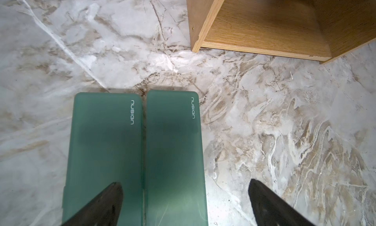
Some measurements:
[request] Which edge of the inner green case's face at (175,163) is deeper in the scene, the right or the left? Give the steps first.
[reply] Normal (right, down, forward): x=0.27, y=-0.22, z=-0.94
Result: right
